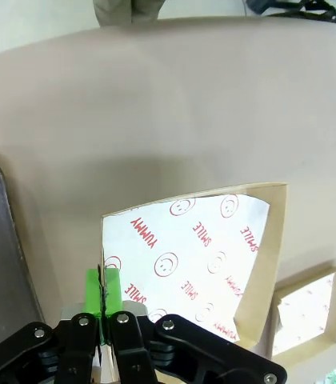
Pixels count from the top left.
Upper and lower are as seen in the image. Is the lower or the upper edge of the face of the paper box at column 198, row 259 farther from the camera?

lower

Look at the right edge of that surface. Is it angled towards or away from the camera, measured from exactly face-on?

away

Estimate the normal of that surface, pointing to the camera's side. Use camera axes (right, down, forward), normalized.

x=0.40, y=0.20, z=-0.90

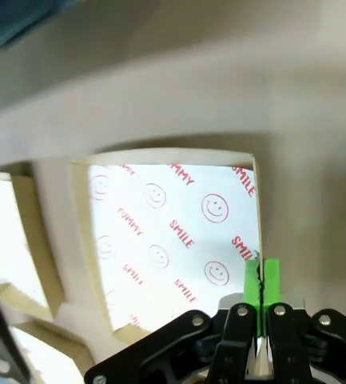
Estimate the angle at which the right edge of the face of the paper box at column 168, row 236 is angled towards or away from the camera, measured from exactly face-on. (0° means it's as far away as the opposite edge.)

31° towards

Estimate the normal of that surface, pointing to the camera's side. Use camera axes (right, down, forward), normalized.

x=-0.48, y=0.23, z=-0.85

